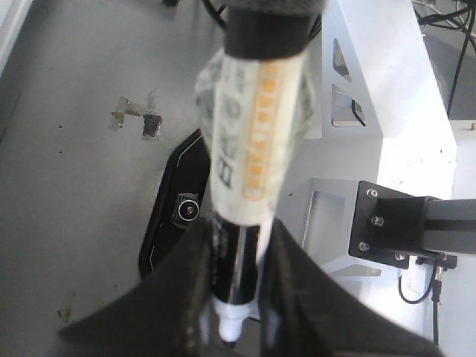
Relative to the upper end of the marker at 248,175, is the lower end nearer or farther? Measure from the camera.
farther
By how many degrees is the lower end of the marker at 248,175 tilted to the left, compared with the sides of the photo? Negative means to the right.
7
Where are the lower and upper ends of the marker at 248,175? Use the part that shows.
227,344 and 268,11
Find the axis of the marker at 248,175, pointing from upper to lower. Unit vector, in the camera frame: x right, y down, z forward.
[-0.08, 0.79, 0.61]
